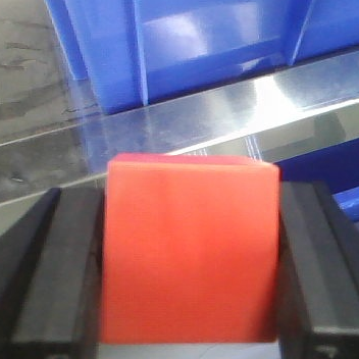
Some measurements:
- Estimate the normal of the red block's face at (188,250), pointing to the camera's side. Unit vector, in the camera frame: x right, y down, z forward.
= [0.04, 0.18, -0.98]
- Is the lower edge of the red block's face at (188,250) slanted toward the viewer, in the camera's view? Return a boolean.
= false
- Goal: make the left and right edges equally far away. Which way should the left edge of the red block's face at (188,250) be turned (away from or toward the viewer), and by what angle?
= turn it away from the viewer by 4 degrees
